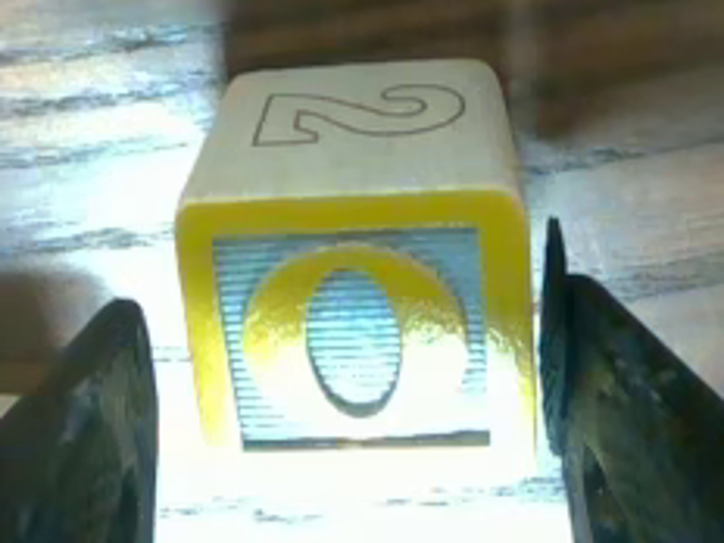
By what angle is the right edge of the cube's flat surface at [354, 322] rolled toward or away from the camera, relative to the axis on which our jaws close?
5° toward

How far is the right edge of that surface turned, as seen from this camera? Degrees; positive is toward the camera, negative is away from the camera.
4

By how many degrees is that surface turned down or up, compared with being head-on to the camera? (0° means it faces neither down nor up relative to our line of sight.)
33° down

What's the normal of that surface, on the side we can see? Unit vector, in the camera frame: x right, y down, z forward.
x=-0.06, y=0.50, z=-0.87

